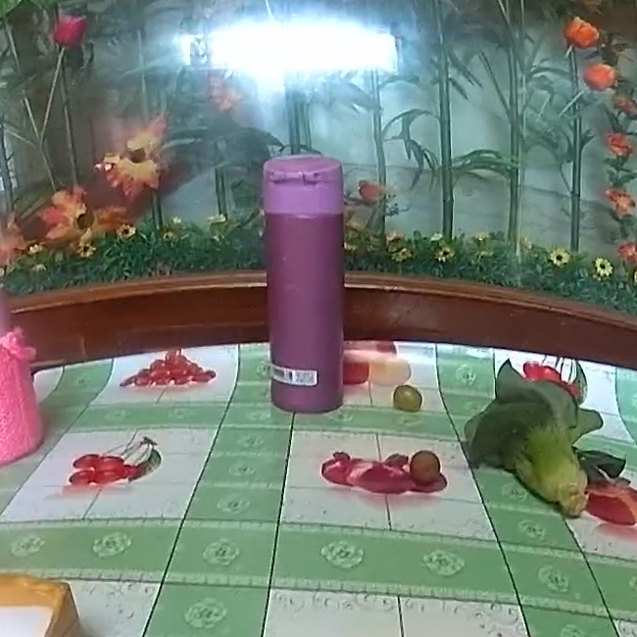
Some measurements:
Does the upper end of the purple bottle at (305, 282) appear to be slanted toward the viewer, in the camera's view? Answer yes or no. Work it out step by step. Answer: Ends: upper (304, 155); lower (303, 412)
Axis, lower to upper (right, down, forward): [0.03, -0.97, -0.24]
Result: Yes
